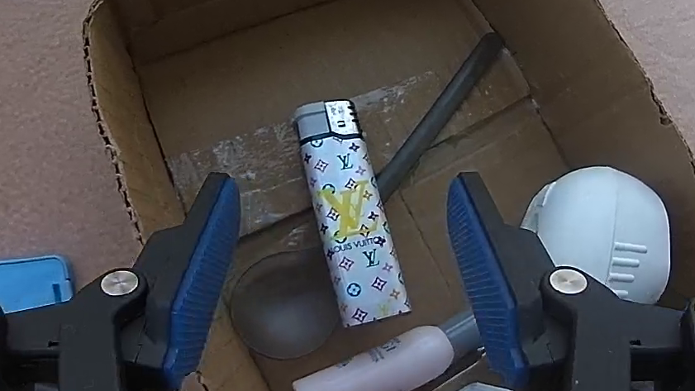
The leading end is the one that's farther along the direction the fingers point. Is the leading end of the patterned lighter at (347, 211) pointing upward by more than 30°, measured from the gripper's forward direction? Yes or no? Yes.
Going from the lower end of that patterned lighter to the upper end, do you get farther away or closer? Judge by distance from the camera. Farther away.
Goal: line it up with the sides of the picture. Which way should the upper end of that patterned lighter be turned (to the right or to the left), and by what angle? Turn it to the right by 16°.
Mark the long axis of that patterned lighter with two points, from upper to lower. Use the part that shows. (317, 102) and (379, 319)
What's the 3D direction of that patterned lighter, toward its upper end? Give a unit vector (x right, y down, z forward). (-0.26, -0.93, 0.27)
